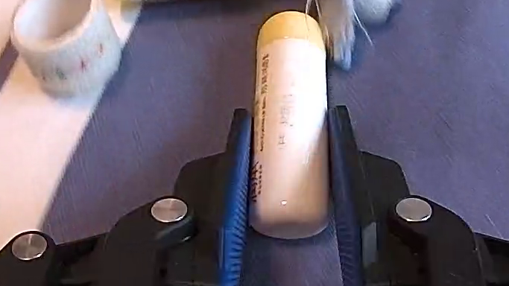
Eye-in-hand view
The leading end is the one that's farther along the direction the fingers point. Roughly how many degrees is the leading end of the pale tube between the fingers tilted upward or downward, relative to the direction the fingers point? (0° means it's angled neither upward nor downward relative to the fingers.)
34° up.

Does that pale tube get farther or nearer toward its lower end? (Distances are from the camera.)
Nearer.

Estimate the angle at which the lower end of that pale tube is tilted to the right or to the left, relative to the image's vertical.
0°.

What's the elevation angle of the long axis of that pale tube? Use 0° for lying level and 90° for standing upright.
0°.

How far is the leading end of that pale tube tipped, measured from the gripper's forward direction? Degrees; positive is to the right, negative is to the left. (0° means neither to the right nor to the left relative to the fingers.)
0

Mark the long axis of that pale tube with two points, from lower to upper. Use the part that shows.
column 290, row 239 and column 290, row 11

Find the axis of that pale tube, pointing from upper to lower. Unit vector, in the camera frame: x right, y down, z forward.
[-0.04, 0.91, -0.42]

